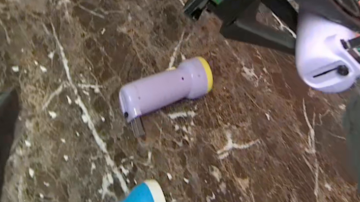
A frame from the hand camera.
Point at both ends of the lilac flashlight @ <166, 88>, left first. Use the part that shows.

<120, 108> and <210, 69>

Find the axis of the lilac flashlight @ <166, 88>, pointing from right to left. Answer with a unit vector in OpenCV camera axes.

(-0.83, 0.32, -0.45)

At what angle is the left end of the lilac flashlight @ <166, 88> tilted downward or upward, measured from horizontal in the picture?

23 degrees down

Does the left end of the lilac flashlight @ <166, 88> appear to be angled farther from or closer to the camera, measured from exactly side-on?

closer

